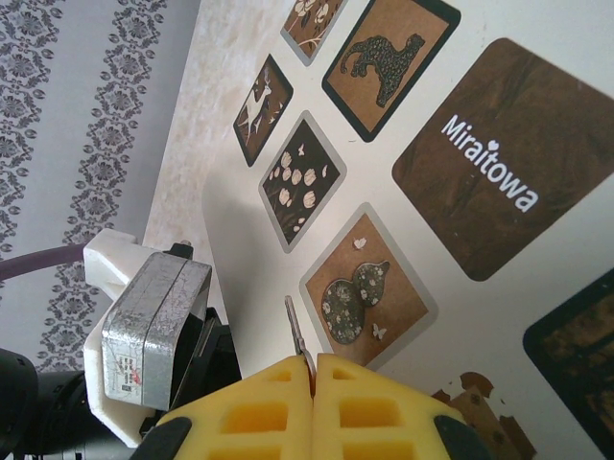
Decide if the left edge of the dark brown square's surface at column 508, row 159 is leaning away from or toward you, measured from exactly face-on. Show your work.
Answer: Normal (right, down, forward): [-0.77, -0.16, -0.62]
Result: away
